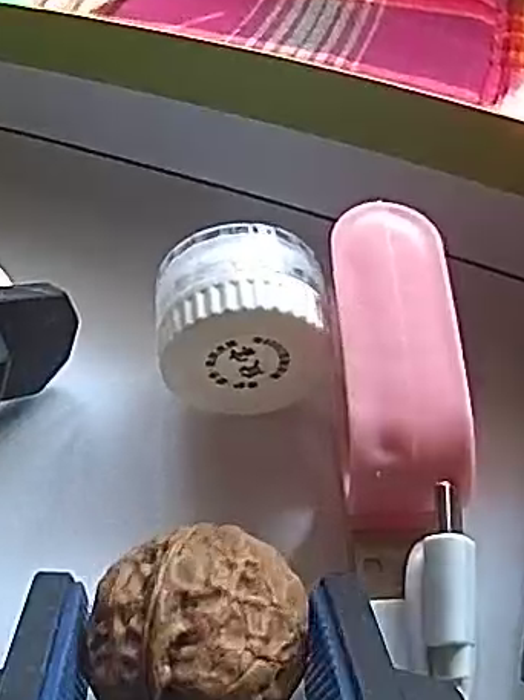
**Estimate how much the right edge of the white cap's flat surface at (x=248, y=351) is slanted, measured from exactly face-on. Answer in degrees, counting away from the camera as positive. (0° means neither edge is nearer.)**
5

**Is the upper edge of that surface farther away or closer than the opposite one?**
closer

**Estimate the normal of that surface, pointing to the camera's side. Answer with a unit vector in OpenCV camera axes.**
(0.07, 0.73, -0.68)

